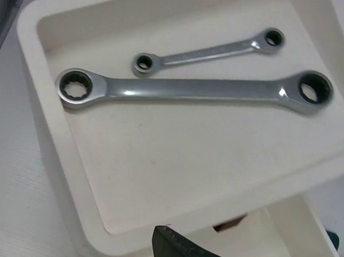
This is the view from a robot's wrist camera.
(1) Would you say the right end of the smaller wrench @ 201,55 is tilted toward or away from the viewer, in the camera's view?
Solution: away
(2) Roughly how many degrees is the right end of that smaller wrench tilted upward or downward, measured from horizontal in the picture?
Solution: up by 11°
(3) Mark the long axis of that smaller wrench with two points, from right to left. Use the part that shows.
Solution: 284,39 and 131,68
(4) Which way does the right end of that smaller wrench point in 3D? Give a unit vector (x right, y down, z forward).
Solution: [0.89, -0.18, 0.42]
